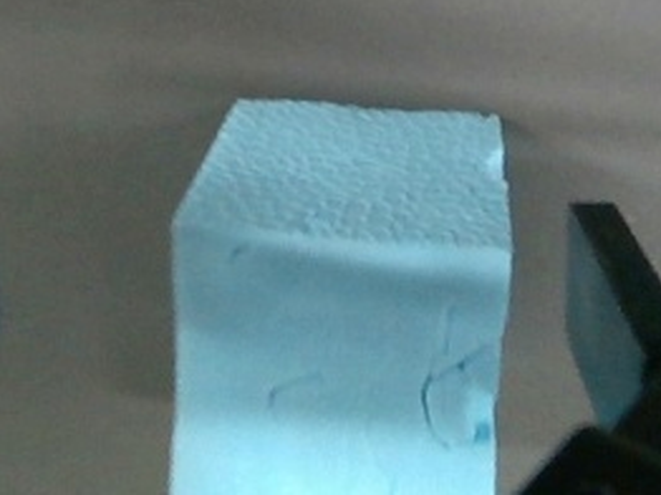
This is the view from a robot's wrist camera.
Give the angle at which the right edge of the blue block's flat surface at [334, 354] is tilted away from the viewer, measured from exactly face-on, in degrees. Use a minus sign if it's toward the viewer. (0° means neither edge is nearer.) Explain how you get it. Normal (right, down, forward): x=-0.14, y=0.42, z=-0.90
Result: -9
